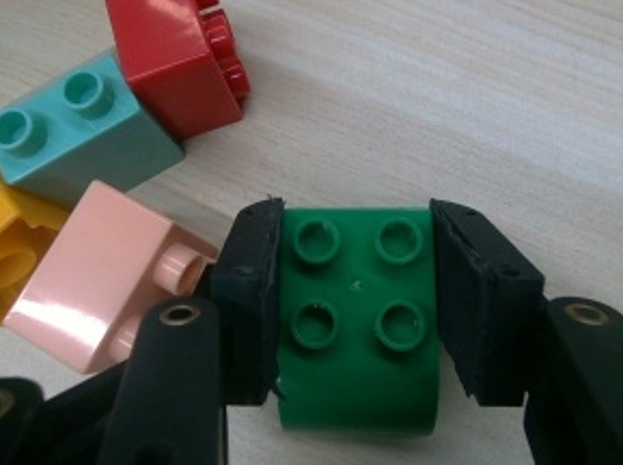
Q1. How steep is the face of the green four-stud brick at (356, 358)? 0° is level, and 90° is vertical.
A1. 2°

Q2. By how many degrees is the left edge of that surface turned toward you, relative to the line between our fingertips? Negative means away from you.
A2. -2

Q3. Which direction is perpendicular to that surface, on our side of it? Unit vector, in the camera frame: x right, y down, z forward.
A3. x=-0.04, y=-0.20, z=-0.98

